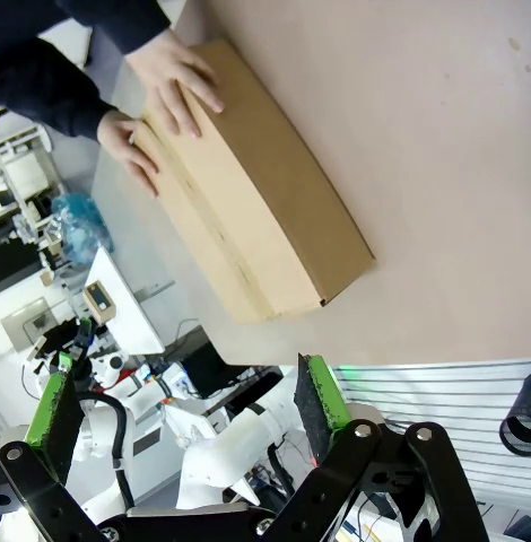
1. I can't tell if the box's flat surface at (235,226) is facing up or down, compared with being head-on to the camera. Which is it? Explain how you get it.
Normal (right, down, forward): [-0.72, 0.47, -0.52]
Result: Down.
